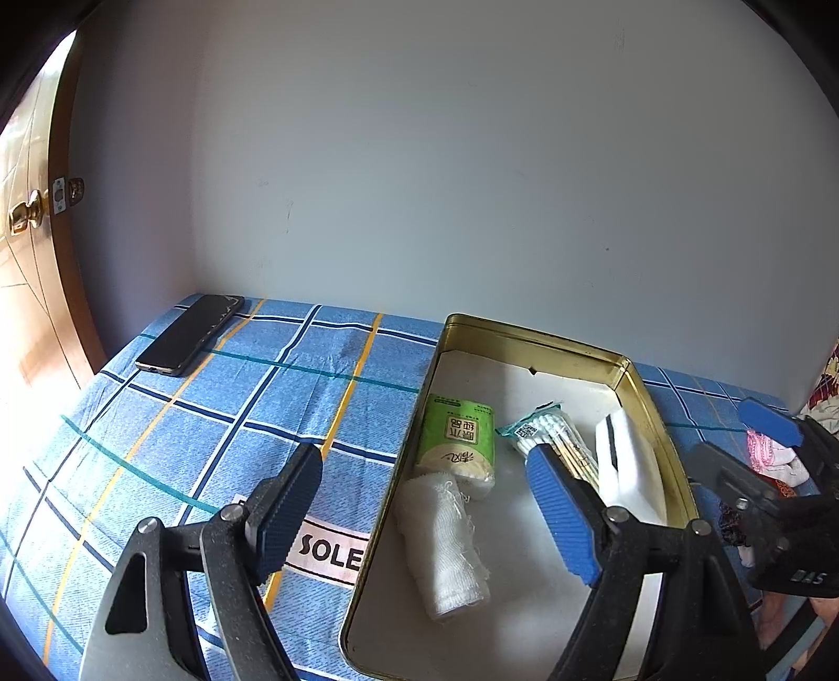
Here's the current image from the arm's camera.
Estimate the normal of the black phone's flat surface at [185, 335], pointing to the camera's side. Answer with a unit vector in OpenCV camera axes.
x=0.11, y=-0.83, z=-0.54

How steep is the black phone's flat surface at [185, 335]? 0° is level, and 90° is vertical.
1 degree.

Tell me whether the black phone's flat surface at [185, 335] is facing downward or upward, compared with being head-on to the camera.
Up.

